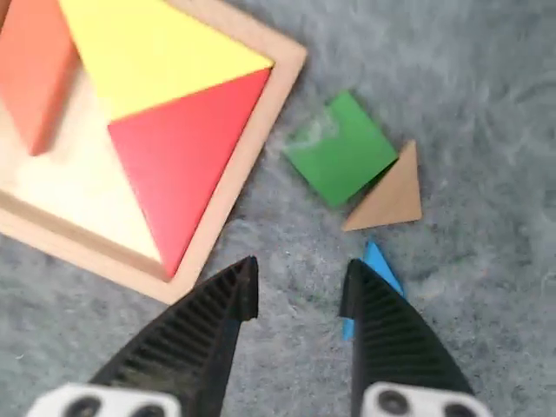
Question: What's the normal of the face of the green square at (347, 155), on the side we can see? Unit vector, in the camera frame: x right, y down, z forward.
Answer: [0.02, 0.25, -0.97]

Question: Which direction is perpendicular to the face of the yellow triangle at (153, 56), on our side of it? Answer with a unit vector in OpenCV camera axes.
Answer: [0.00, 0.22, -0.97]

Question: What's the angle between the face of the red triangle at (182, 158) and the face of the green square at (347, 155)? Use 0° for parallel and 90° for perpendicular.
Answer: 1°

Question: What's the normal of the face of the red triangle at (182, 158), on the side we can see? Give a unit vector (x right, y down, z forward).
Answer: [0.02, 0.24, -0.97]

